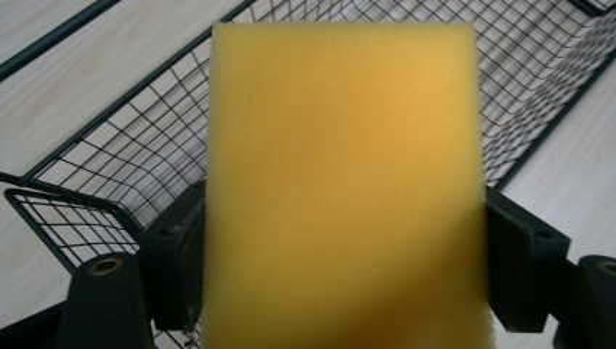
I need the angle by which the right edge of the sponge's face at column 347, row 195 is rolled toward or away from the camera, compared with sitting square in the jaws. 1° away.
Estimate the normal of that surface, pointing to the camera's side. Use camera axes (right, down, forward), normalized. (0.01, -0.05, -1.00)
